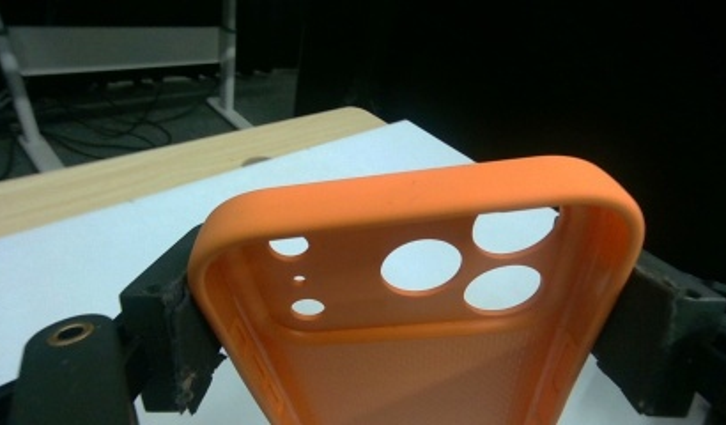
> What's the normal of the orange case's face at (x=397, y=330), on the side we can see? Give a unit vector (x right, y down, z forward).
x=-0.01, y=0.54, z=-0.84
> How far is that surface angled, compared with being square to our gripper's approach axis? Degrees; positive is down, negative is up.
15
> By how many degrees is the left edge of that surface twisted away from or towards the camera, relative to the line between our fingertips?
Away by 1°.
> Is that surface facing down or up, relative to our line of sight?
Down.
